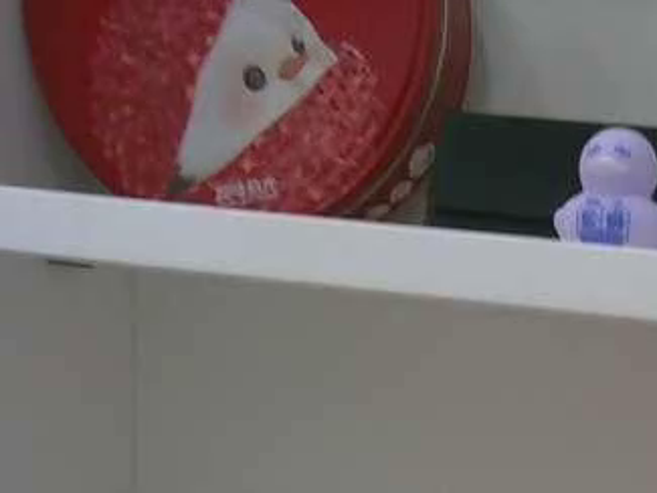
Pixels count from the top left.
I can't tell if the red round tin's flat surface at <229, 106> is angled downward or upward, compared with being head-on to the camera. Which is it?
Up
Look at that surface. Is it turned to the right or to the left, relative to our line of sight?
Left
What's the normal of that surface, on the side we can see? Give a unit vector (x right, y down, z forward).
x=-0.49, y=-0.11, z=-0.86
